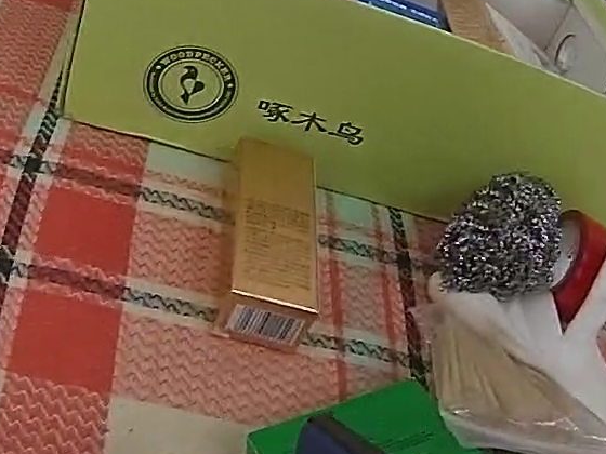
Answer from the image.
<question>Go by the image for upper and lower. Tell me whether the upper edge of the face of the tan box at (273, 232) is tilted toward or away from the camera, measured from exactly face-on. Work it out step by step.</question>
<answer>Normal (right, down, forward): [0.35, -0.68, -0.65]
Result: away</answer>
